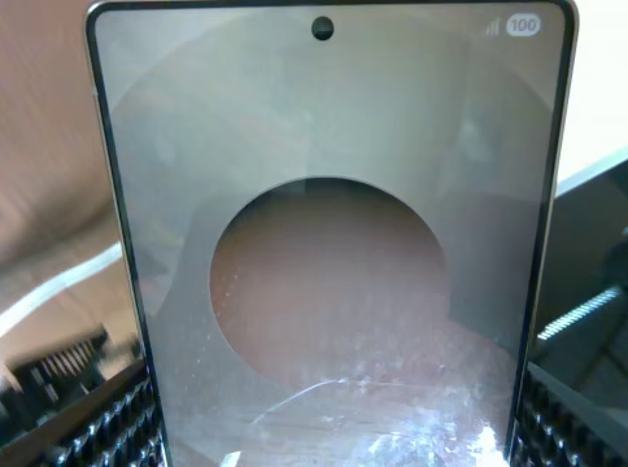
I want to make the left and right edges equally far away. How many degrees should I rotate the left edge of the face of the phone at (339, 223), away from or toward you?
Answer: turn it 3° toward me
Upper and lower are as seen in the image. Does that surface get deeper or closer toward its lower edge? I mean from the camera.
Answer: deeper
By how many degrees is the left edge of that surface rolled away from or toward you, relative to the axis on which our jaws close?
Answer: 2° away
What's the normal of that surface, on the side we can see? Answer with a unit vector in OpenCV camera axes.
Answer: [-0.11, 0.29, -0.95]
